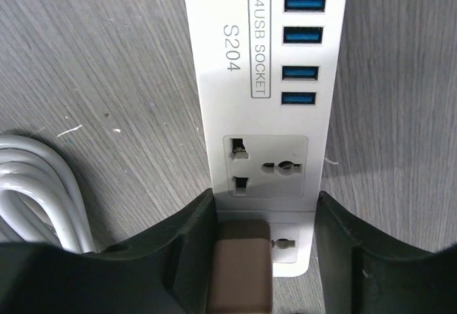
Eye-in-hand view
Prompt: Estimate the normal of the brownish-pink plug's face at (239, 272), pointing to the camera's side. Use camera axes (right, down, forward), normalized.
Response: x=-0.07, y=-0.72, z=-0.69

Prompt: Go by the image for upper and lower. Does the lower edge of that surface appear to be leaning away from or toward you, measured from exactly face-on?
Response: Toward me.

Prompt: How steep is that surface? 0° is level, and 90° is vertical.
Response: 81°.

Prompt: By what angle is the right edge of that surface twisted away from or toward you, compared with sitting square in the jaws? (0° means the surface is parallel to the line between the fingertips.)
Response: Away from me by 2°.

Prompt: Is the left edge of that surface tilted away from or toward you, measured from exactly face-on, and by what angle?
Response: Away from me by 3°.

